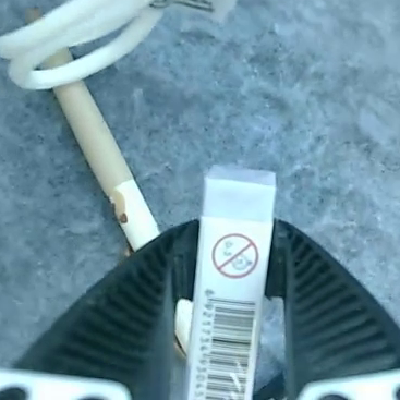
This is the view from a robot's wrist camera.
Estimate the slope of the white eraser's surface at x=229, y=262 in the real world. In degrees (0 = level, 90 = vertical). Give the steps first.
Normal (right, down, forward): x=-0.12, y=0.28, z=-0.95
Up: x=-0.13, y=0.09, z=-0.99
Result: 11°
